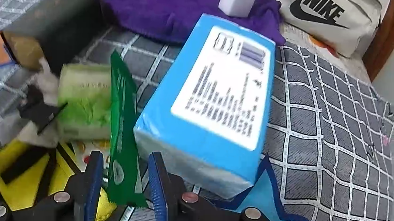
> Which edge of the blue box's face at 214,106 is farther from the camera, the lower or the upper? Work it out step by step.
Normal (right, down, forward): (0.21, -0.52, -0.83)
Result: Upper.
